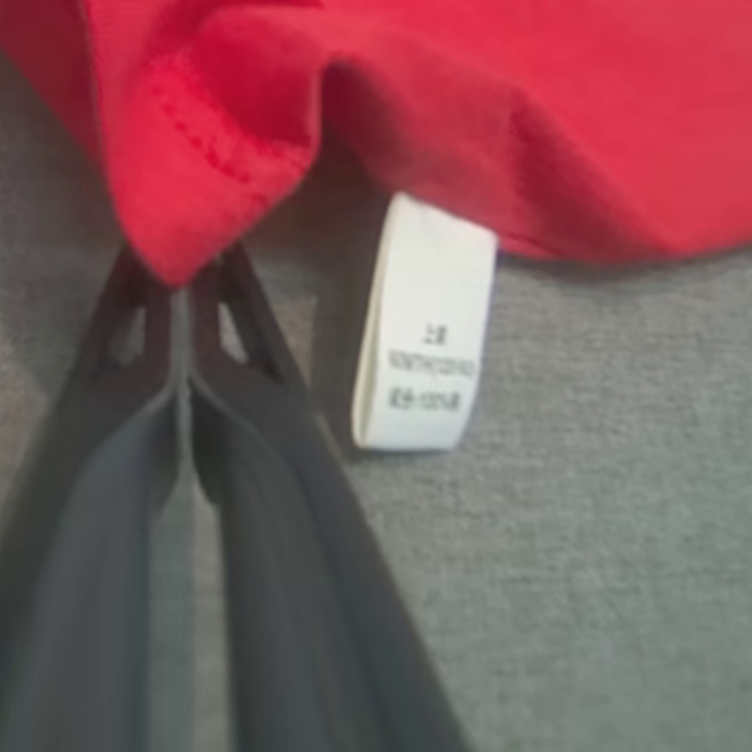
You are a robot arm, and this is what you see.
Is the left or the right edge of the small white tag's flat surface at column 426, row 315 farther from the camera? right
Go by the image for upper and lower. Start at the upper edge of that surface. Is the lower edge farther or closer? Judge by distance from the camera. closer
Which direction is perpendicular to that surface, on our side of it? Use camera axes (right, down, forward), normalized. (0.60, -0.11, -0.79)
